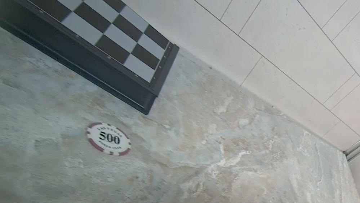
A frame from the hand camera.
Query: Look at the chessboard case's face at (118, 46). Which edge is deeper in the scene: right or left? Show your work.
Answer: Normal (right, down, forward): x=0.46, y=-0.64, z=-0.62
Result: the right edge
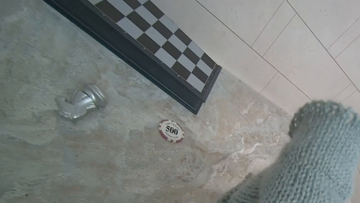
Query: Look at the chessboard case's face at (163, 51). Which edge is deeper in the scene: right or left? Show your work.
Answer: Normal (right, down, forward): x=0.40, y=-0.61, z=-0.68
Result: the right edge
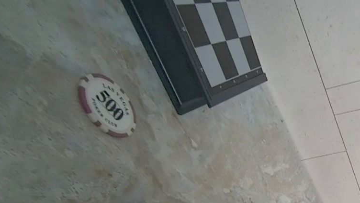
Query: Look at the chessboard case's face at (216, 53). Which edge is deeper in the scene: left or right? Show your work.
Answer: Normal (right, down, forward): x=0.72, y=-0.27, z=-0.64
Result: the right edge
